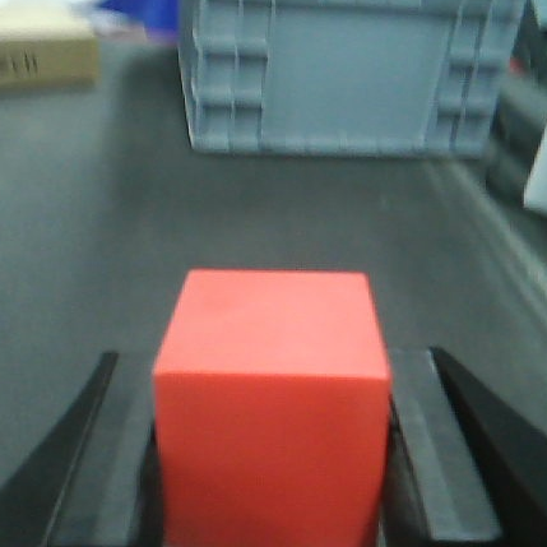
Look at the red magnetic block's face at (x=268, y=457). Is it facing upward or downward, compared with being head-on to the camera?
Down.
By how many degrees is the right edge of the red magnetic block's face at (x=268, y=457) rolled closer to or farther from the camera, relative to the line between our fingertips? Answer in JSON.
{"direction": "farther", "degrees": 1}
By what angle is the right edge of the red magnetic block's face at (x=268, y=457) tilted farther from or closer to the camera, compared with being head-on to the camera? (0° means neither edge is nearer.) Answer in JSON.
{"direction": "farther", "degrees": 2}
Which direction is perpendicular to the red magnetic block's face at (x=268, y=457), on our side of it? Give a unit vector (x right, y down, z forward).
x=0.03, y=0.43, z=-0.90
